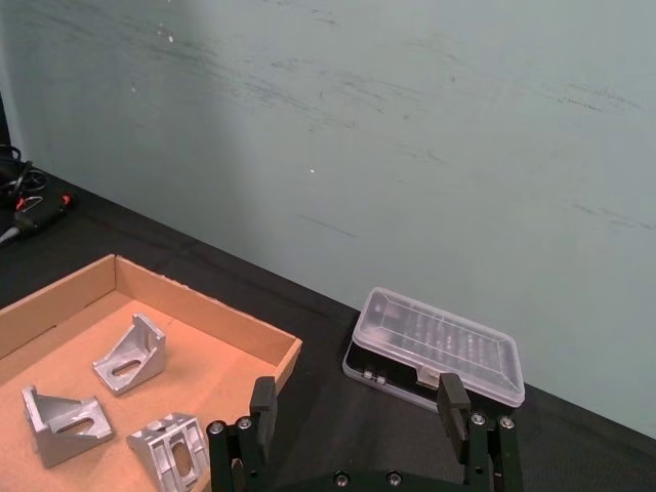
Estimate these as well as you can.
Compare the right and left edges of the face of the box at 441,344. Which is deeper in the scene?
Right.

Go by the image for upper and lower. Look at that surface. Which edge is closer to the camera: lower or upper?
Lower.

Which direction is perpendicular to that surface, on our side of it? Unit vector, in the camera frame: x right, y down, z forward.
x=0.24, y=-0.83, z=-0.51

